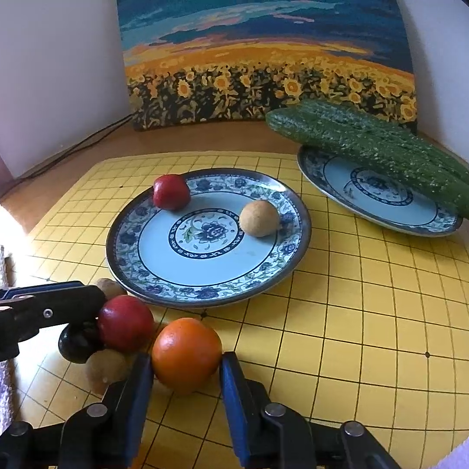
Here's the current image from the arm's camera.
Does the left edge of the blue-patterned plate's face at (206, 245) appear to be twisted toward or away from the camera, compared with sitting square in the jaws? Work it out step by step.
Normal (right, down, forward): x=-0.08, y=-0.75, z=-0.66
Line between the fingertips: x=0.98, y=0.02, z=0.17
Result: away

